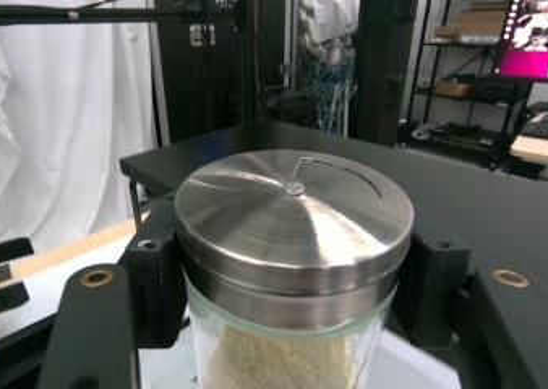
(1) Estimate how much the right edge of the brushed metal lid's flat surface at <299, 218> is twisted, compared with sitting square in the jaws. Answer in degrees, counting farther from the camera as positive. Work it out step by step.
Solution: Normal (right, down, forward): (0.05, -0.86, -0.51)
Line between the fingertips: (1.00, 0.01, 0.08)
Result: 0
